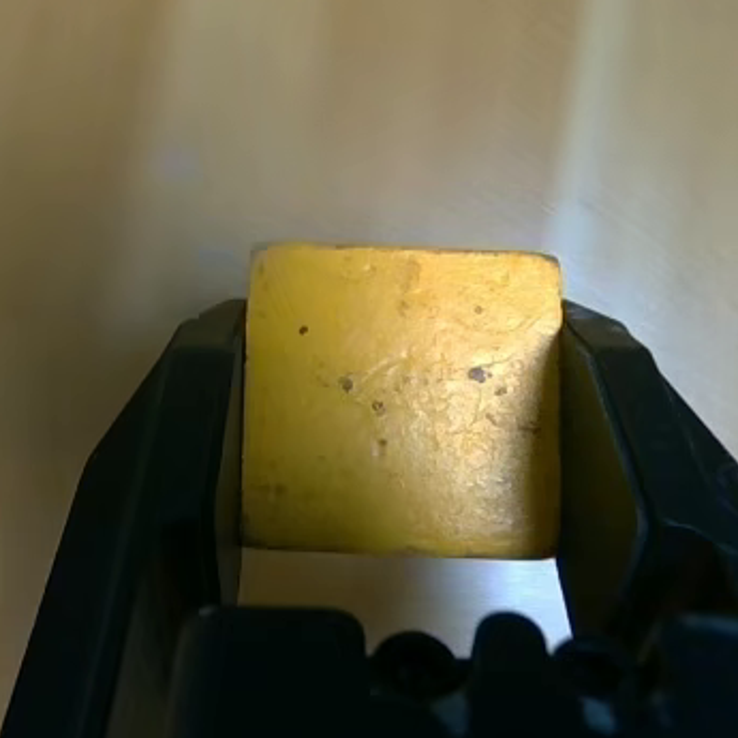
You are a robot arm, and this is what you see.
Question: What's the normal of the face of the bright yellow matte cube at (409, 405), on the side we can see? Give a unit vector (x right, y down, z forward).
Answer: x=0.05, y=-0.08, z=-1.00

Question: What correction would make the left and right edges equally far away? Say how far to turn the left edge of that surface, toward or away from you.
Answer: Turn it away from me by 5 degrees.

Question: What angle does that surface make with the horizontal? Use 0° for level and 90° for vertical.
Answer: 3 degrees.

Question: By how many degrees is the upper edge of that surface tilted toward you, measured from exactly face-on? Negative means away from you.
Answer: -2

